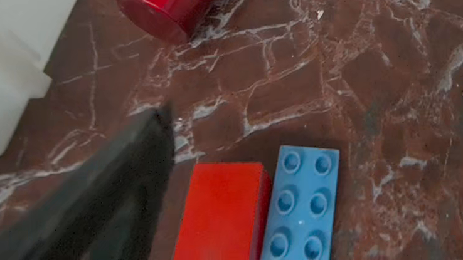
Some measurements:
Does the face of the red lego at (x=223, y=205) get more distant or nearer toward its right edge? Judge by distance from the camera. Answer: Nearer.
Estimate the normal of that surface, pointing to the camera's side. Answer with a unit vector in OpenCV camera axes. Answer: [-0.28, -0.21, -0.94]
